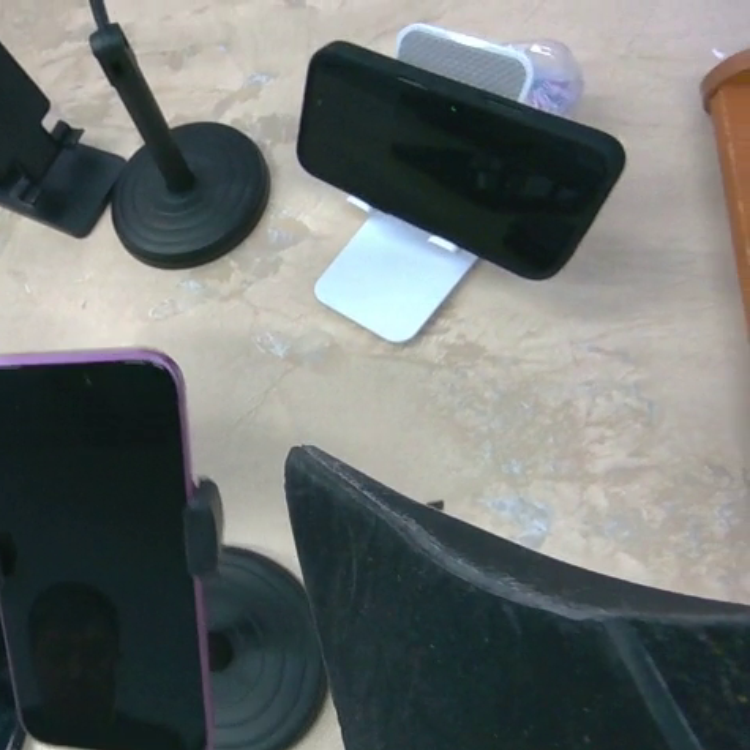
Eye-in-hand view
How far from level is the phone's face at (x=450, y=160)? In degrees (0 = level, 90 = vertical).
67°
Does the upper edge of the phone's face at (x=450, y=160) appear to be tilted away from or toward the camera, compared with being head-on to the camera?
toward the camera
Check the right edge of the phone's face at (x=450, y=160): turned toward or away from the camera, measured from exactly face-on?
toward the camera
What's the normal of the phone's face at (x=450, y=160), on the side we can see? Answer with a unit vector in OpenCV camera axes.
x=-0.54, y=0.58, z=-0.61
